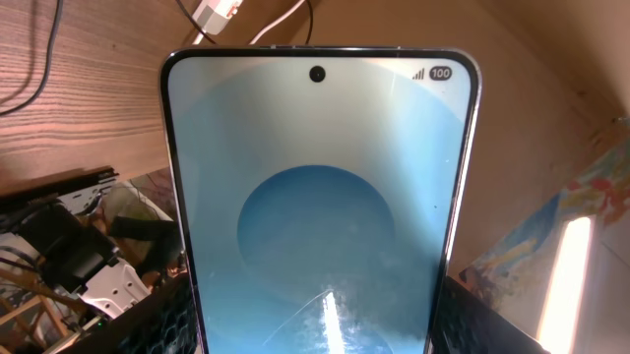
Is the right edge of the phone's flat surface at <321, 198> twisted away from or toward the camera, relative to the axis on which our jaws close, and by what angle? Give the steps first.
Normal (right, down, forward): [-0.03, 0.32, -0.95]
Line between the fingertips: [1.00, 0.01, 0.00]
Result: toward by 1 degree
